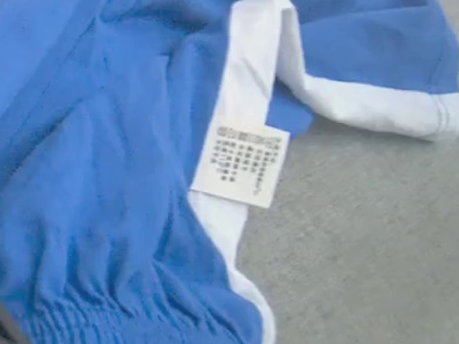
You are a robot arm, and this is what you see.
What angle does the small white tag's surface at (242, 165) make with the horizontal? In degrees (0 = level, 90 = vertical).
24 degrees
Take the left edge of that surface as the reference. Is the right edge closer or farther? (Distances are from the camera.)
farther
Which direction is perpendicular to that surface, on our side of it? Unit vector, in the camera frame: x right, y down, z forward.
(0.56, -0.07, -0.82)
